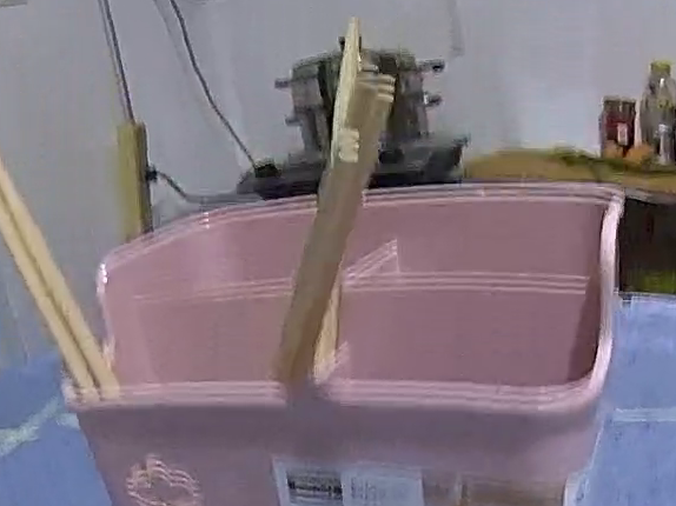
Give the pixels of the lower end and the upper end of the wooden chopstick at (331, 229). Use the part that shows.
(286, 384) and (380, 79)
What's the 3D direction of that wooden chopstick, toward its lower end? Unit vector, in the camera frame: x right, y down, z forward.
(-0.25, 0.87, 0.43)
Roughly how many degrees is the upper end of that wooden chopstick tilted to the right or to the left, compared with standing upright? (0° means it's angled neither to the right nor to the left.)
24 deg to the right
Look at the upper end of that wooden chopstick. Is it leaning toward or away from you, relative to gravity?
toward me
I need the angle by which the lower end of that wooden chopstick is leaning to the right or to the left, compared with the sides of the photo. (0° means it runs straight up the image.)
17 deg to the left
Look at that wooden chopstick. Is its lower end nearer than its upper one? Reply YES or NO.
NO
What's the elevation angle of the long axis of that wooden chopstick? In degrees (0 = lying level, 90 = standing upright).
62 deg
